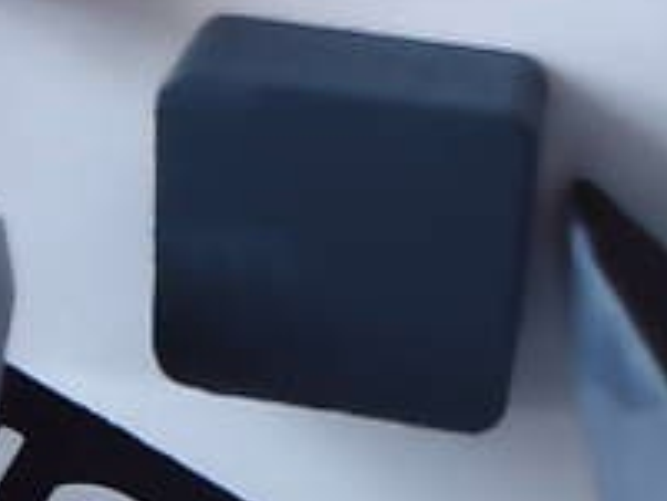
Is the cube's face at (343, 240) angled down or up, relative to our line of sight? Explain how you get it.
Normal (right, down, forward): [-0.19, 0.48, -0.86]
Result: Down
